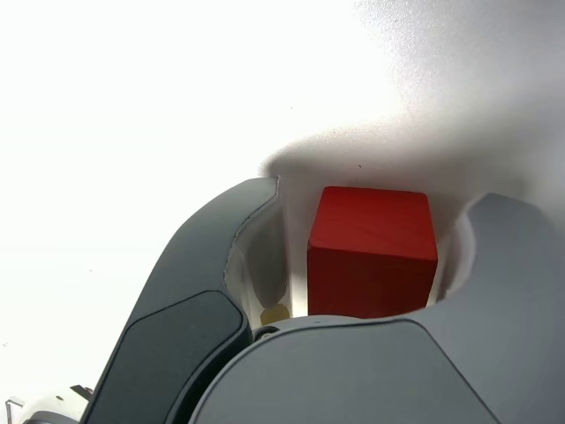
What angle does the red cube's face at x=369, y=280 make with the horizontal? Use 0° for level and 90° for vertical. 4°
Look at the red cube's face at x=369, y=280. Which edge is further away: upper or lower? The lower edge
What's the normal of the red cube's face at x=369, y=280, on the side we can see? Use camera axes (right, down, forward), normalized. [-0.26, 0.48, -0.84]
